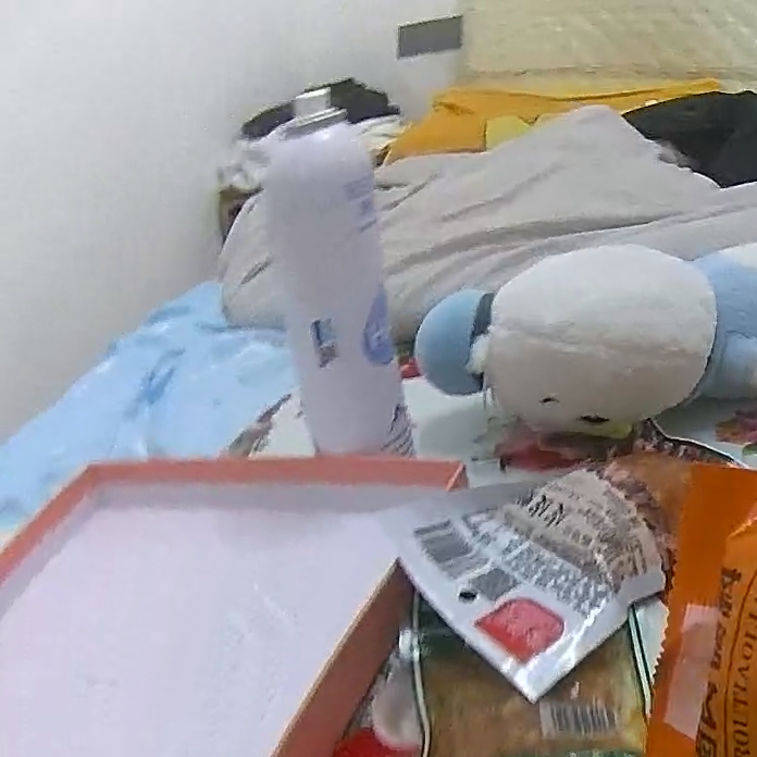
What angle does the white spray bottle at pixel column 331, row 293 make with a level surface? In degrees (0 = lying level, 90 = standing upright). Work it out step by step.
Ends: lower column 369, row 469; upper column 310, row 118
Axis, upper to lower (right, down, forward): [0.24, 0.91, 0.34]
Up: [-0.20, -0.91, -0.36]
Result: 87°
